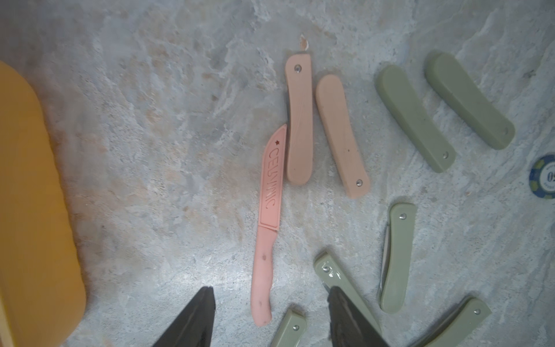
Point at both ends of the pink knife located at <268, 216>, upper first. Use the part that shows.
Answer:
<276, 123> and <257, 326>
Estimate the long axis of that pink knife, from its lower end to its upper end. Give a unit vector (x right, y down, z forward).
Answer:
[0.10, -0.99, -0.01]
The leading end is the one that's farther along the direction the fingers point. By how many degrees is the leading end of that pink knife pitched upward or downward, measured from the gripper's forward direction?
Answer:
Upward by 66 deg.
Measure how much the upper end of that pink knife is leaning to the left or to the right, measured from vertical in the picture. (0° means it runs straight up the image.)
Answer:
To the right by 5 deg.
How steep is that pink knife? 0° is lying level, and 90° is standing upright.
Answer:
2 deg.
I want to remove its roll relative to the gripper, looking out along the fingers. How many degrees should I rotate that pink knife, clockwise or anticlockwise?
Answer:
Turn it anticlockwise by 6 deg.
